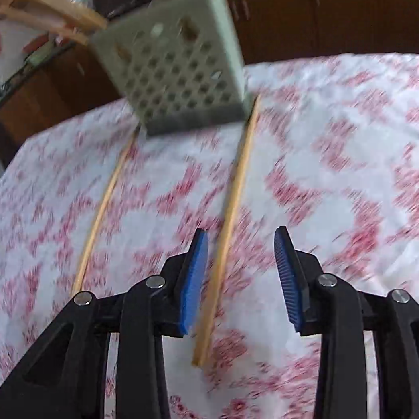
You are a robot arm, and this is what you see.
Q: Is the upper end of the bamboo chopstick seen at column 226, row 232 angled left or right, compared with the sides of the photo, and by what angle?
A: Right by 13 deg
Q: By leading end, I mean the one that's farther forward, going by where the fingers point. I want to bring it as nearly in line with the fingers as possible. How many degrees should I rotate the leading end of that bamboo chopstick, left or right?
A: Turn it left by 12 deg
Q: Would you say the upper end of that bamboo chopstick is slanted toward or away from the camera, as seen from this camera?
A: Away
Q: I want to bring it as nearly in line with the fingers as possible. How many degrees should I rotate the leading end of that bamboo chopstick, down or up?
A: Turn it down by 36 deg
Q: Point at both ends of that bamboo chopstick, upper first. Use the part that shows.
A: column 257, row 96 and column 196, row 365
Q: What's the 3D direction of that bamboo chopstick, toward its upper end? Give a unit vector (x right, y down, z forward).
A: x=0.24, y=-0.85, z=0.47
